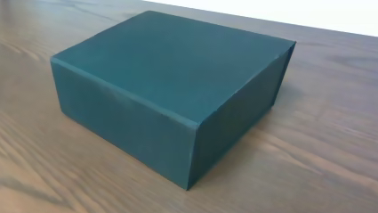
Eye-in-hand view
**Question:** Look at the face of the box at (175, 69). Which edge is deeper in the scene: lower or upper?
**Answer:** The upper edge.

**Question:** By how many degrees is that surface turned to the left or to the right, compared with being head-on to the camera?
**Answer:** 4 deg to the right.

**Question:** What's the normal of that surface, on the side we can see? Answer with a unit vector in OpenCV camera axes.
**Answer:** x=0.08, y=-0.81, z=-0.58

